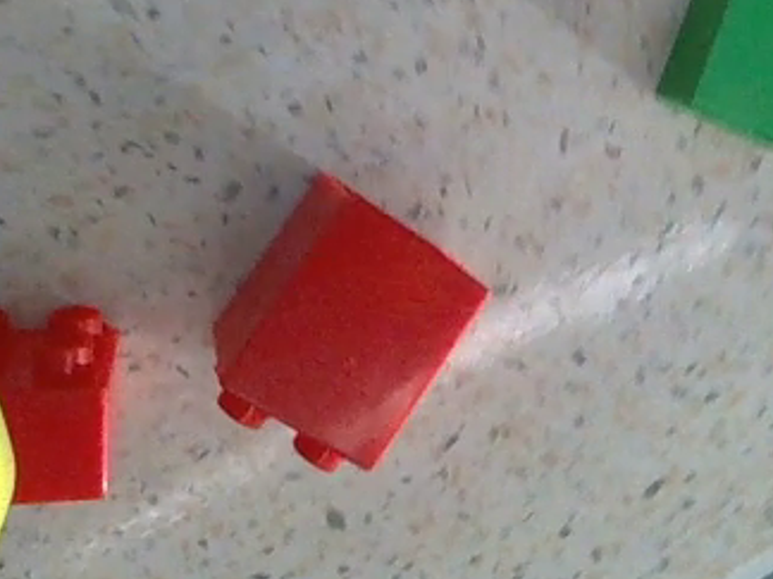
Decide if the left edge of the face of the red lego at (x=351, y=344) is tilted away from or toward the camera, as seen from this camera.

Toward the camera.

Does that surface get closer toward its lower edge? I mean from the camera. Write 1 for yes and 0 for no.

0

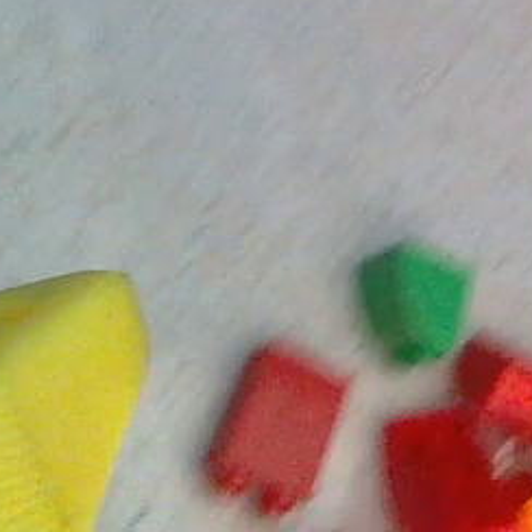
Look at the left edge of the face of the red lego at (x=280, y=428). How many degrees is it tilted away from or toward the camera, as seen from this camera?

Toward the camera by 25°.

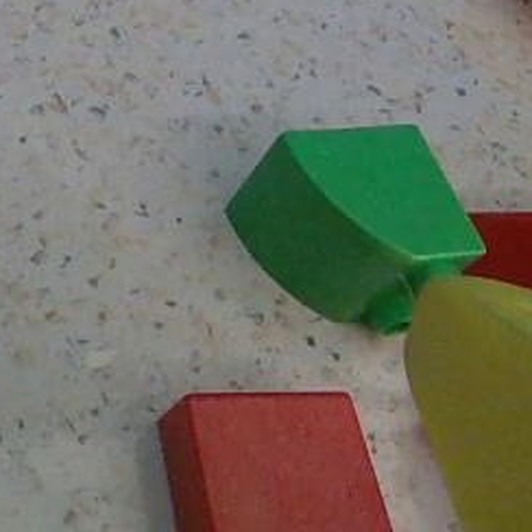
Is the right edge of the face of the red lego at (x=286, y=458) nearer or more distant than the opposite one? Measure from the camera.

More distant.

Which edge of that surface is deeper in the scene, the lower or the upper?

The upper edge.

